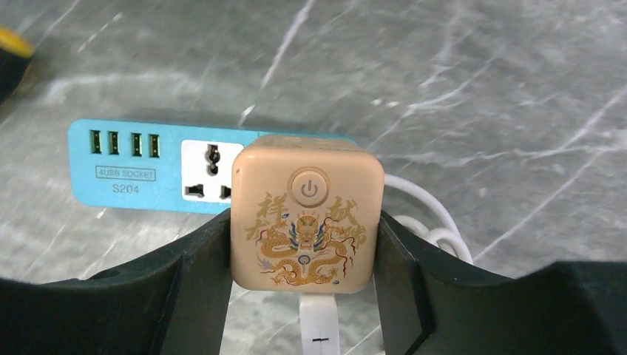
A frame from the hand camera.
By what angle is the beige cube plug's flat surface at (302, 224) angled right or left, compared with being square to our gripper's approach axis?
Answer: right by 4°
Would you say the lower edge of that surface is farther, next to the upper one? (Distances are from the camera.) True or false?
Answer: true
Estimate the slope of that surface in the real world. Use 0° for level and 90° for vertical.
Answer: 4°
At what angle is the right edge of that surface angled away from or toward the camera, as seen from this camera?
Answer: 0°
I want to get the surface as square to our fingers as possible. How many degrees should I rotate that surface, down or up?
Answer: turn it down by 42°
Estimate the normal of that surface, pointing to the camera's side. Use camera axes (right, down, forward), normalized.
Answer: (0.03, 0.13, -0.99)
